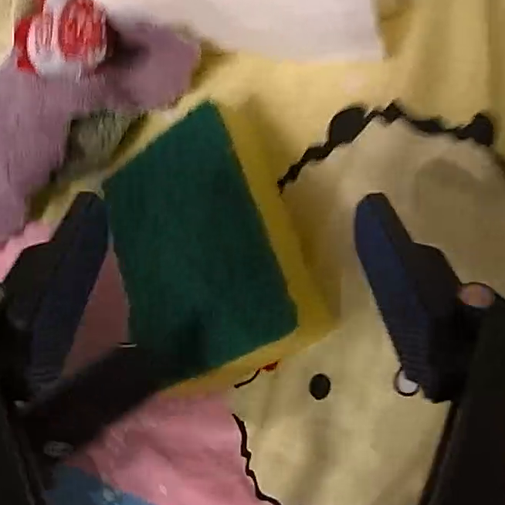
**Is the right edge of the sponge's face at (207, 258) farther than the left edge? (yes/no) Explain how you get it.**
Normal (right, down, forward): (-0.47, -0.15, -0.87)
Result: no

